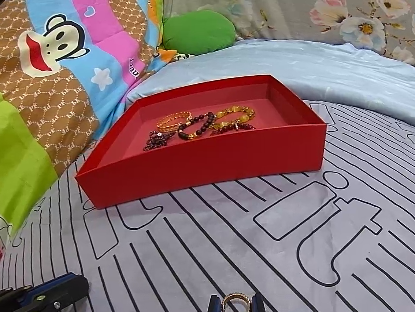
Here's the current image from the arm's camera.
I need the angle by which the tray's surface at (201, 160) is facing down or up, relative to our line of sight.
down by 34°
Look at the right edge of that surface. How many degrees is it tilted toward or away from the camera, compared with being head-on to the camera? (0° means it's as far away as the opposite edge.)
toward by 1°
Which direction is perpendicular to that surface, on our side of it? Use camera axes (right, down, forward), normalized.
[0.00, 0.54, -0.84]
